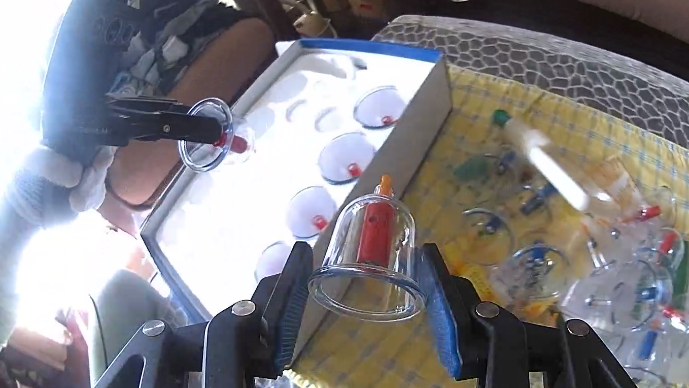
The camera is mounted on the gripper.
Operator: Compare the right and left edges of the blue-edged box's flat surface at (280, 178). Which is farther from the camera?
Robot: left
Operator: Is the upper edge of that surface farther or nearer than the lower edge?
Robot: farther
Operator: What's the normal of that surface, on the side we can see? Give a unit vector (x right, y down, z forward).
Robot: (-0.35, -0.49, -0.80)
